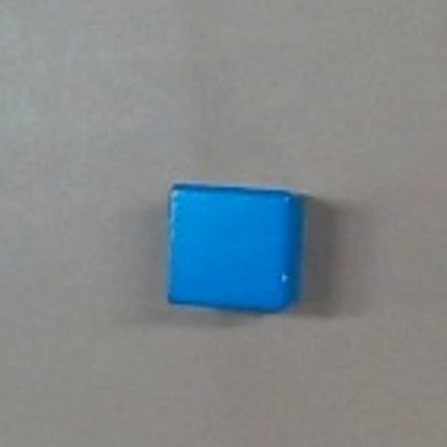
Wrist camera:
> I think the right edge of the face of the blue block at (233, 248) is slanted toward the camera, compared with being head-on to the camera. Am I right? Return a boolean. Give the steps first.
Normal (right, down, forward): [-0.21, 0.01, -0.98]
Result: True
